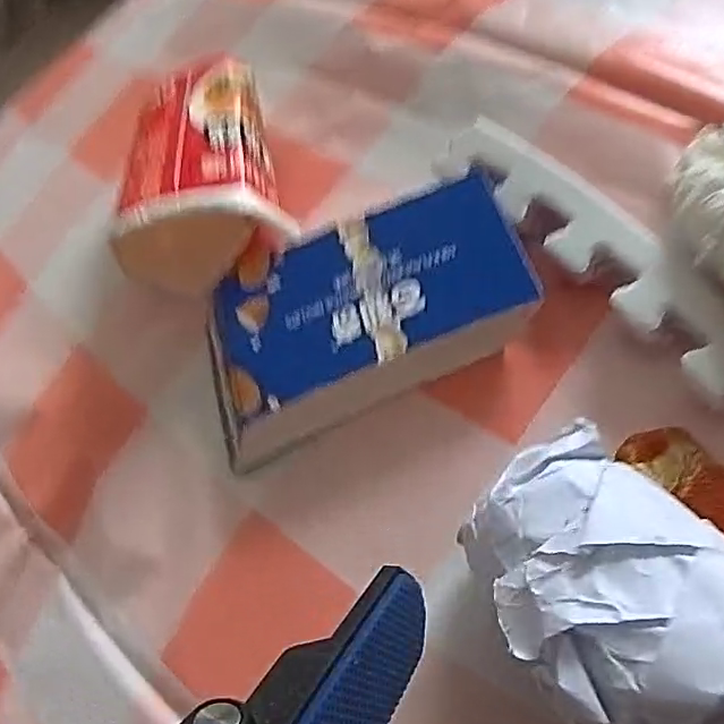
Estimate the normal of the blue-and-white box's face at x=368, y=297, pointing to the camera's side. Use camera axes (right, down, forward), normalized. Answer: x=-0.32, y=-0.46, z=-0.82
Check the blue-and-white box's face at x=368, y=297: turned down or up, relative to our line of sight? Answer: up
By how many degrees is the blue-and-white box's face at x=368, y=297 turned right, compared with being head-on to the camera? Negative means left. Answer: -21
